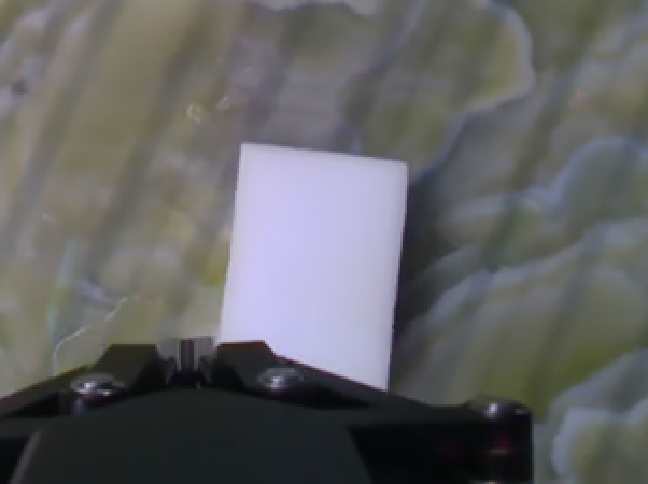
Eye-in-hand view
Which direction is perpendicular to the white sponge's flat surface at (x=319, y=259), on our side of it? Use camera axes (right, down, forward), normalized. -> x=0.07, y=0.05, z=-1.00
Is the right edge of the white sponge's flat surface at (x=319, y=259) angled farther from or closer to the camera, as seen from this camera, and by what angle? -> farther by 4 degrees
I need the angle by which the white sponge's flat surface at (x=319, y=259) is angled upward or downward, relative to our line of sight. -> down by 4 degrees
